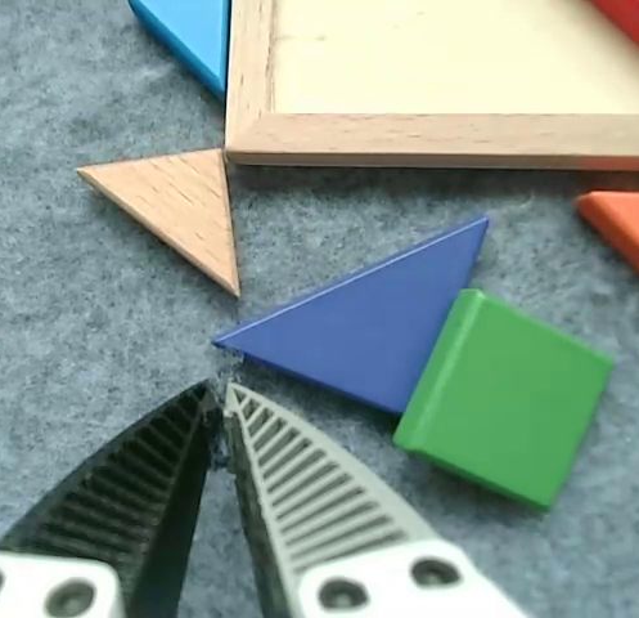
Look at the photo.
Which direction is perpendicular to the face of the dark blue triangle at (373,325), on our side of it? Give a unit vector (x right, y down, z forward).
[0.05, -0.08, -1.00]
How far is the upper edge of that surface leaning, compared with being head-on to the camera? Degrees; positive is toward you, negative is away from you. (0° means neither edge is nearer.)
-3
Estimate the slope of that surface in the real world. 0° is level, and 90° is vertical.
1°
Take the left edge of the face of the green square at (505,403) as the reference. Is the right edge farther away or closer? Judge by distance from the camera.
farther away
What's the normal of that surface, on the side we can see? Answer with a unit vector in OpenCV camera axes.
[0.27, 0.01, -0.96]
